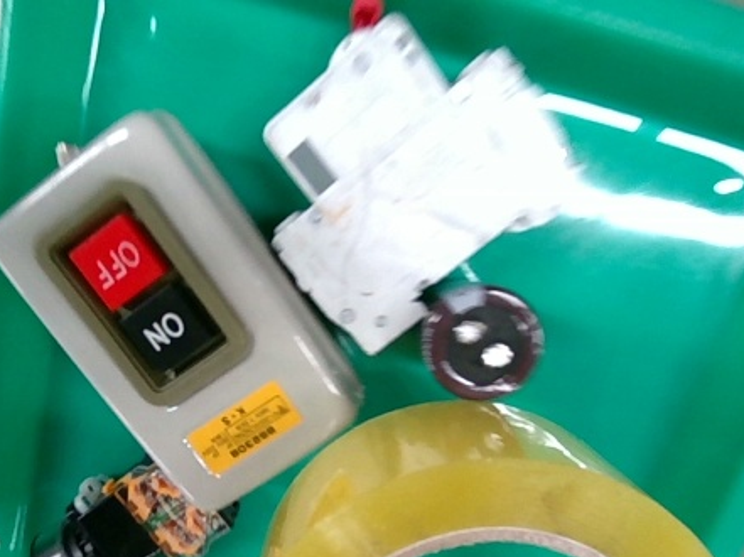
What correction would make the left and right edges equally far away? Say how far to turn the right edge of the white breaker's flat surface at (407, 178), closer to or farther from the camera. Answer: Turn it 5° closer to the camera.
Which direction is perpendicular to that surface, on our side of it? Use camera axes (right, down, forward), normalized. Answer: (0.04, 0.11, -0.99)
